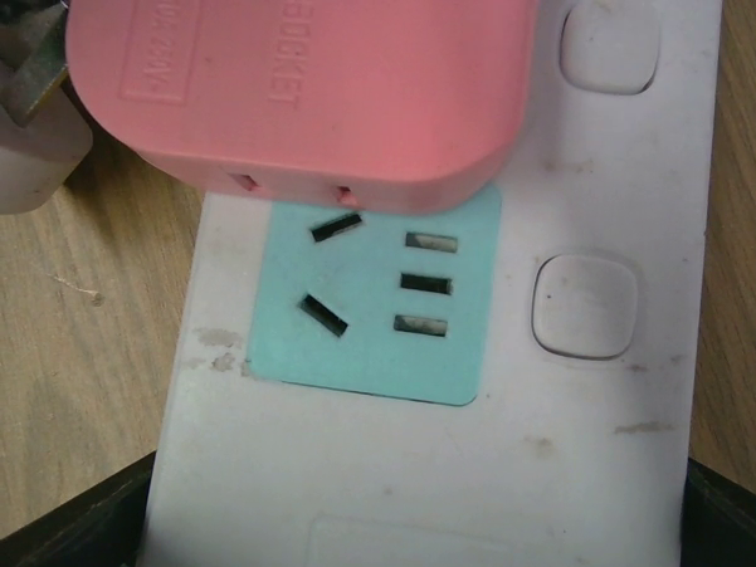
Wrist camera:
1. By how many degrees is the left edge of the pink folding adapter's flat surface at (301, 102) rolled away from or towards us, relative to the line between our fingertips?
0 degrees.
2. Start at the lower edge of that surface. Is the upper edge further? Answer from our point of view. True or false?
True.
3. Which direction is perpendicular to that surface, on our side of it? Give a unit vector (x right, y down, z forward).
x=-0.06, y=-0.09, z=-0.99
